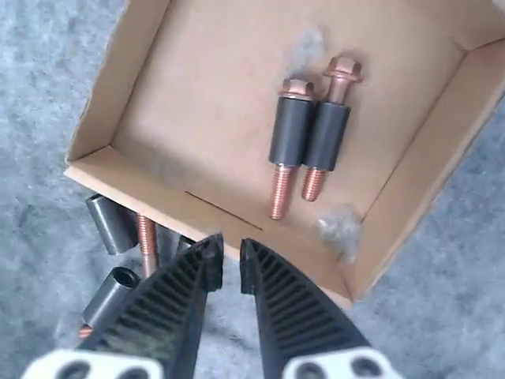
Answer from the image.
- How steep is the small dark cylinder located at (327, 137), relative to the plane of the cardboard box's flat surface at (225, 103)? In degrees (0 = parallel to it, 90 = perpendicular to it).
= 2 degrees.
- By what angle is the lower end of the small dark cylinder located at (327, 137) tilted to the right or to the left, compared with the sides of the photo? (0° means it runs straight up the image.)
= 16 degrees to the left.
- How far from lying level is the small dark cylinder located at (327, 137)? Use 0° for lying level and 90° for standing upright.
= 1 degree.
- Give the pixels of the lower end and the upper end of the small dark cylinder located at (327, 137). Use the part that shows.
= (317, 169) and (336, 104)
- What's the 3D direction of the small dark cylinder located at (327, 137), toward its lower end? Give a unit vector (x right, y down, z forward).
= x=-0.25, y=0.95, z=0.18
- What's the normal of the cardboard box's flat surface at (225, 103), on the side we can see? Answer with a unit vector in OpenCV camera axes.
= x=-0.02, y=0.22, z=-0.97
